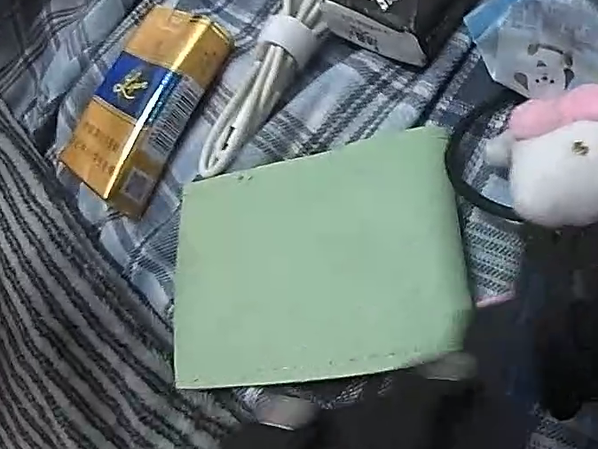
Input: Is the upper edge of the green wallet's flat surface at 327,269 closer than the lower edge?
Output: No
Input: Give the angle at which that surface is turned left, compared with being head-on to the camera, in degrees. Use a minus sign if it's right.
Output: 27
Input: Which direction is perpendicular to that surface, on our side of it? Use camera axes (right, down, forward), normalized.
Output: x=-0.46, y=-0.38, z=-0.80
